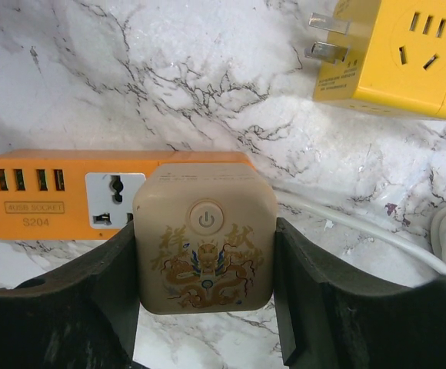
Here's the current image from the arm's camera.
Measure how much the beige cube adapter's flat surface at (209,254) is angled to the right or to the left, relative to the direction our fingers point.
7 deg right
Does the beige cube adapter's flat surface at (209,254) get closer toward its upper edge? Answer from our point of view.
yep
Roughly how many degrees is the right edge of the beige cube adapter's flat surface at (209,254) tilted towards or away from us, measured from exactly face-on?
2 deg away
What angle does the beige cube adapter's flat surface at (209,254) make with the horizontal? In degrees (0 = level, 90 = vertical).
4 deg
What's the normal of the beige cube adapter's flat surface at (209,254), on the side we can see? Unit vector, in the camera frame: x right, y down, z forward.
[0.08, 0.19, -0.98]
